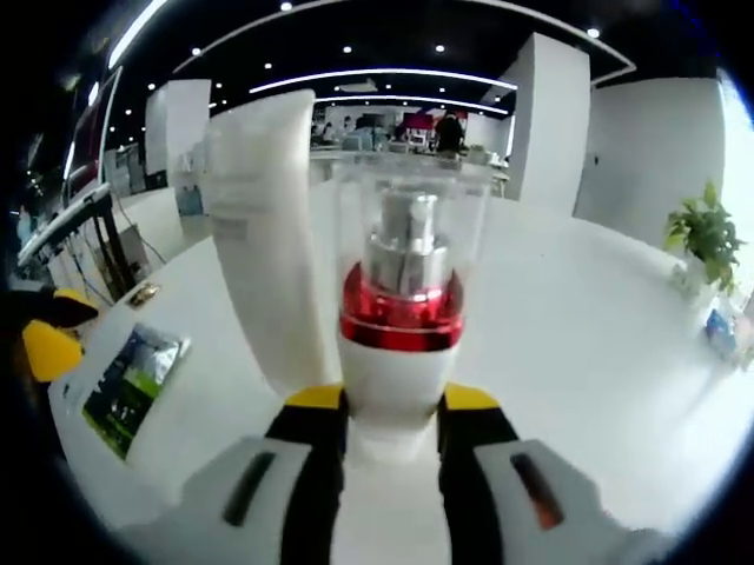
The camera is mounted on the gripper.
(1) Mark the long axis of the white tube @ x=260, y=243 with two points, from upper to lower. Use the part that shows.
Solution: x=253, y=93 and x=299, y=391
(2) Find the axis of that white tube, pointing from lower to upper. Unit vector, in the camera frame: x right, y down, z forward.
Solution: x=0.02, y=-0.87, z=-0.49
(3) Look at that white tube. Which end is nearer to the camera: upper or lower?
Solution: Upper.
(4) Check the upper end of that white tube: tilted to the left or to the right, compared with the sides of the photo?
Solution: Left.
